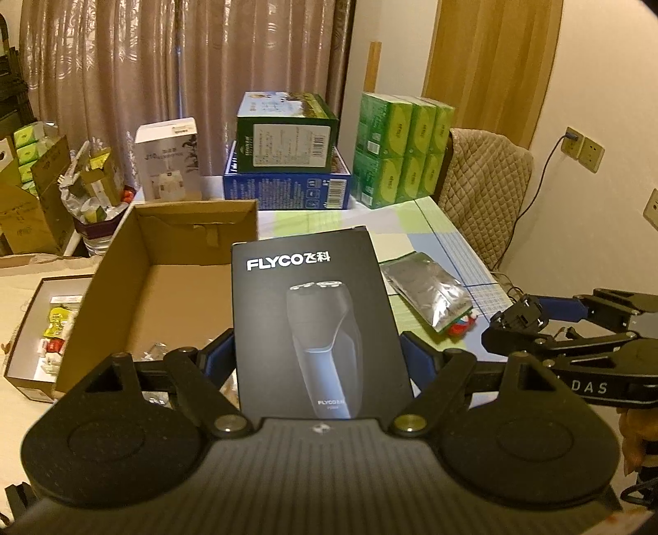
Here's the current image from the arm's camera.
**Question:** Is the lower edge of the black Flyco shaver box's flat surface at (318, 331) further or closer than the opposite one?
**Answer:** Closer

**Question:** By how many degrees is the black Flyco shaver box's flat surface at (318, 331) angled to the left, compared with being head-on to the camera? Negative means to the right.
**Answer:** 3

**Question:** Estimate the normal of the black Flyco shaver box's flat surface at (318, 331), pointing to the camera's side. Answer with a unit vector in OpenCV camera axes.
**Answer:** x=-0.02, y=-0.52, z=-0.86

